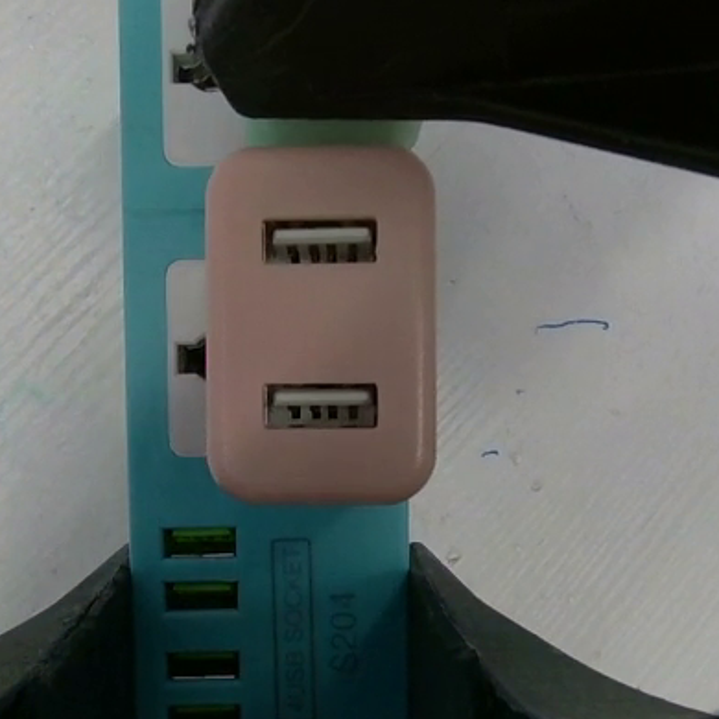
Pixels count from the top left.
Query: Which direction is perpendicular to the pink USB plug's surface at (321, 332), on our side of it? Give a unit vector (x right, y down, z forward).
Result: [-0.01, -0.03, -1.00]
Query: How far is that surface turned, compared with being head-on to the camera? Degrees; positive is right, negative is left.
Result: -4
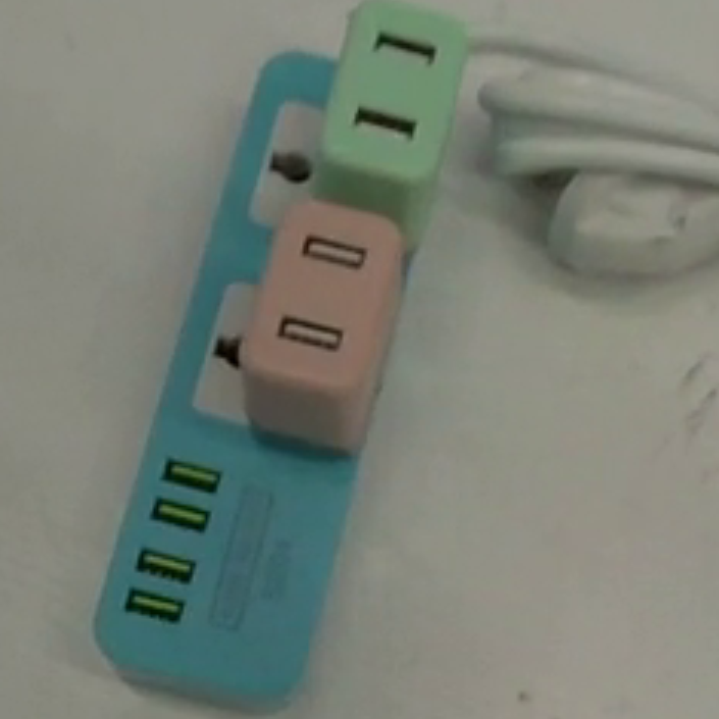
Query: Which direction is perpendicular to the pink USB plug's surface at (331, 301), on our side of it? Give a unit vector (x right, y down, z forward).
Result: [0.05, -0.32, -0.95]
